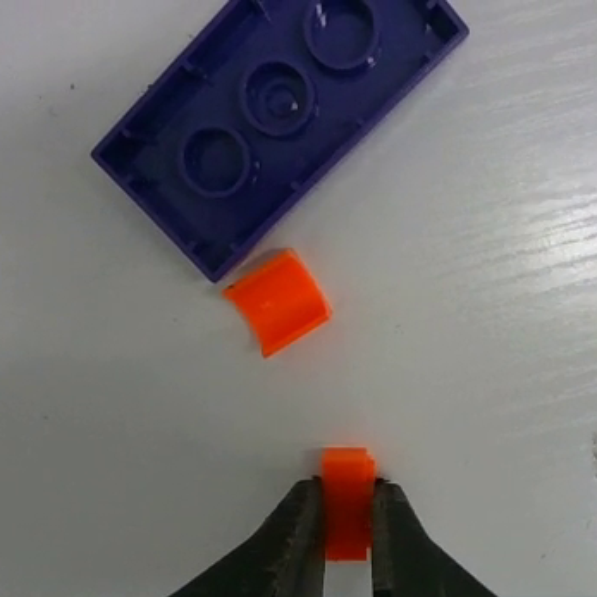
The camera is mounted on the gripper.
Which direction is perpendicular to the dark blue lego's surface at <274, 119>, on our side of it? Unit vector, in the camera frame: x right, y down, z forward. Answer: x=-0.10, y=0.09, z=-0.99
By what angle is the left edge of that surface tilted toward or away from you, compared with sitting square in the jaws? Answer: 1° toward.
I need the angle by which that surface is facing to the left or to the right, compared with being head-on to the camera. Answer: 8° left.
